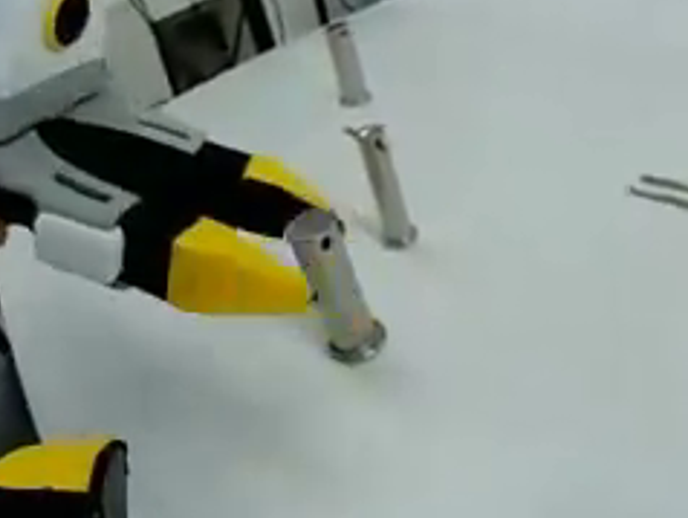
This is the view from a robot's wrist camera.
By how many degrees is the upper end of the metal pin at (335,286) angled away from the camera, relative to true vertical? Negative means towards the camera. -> 0
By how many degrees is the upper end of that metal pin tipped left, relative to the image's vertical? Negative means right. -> 21
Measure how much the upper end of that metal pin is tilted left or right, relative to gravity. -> 0 degrees
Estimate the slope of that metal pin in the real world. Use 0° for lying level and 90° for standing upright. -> 90 degrees
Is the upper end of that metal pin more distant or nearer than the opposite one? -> Nearer
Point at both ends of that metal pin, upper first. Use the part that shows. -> (307,211) and (364,361)
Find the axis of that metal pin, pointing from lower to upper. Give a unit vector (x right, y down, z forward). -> x=-0.27, y=-0.77, z=-0.58
